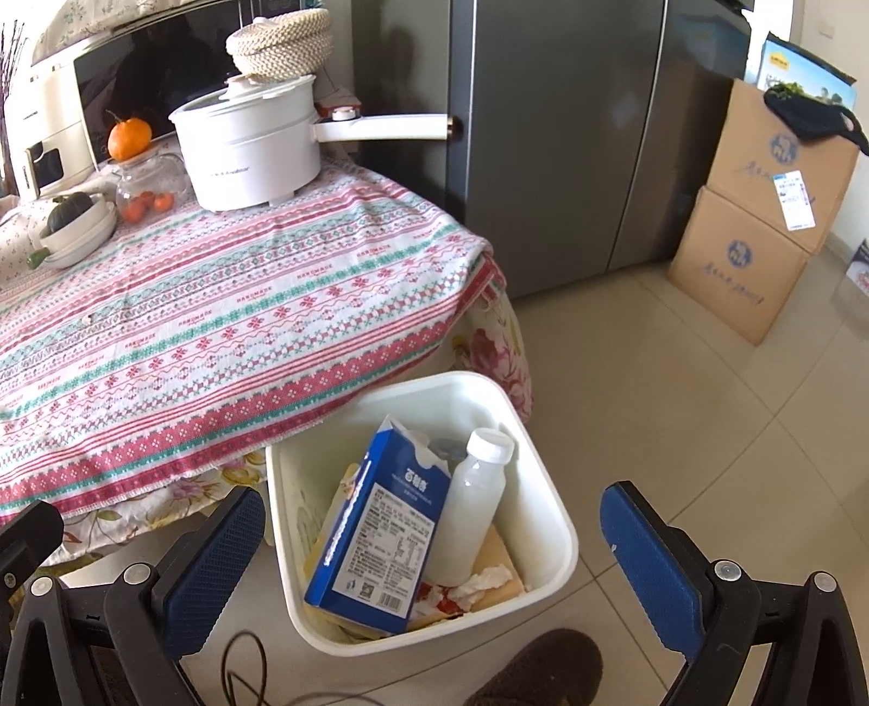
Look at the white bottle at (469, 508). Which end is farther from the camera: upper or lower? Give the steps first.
Ends: lower (438, 586); upper (498, 429)
Axis, upper to lower (right, down, forward): x=-0.27, y=0.95, z=0.16
Result: The lower end.
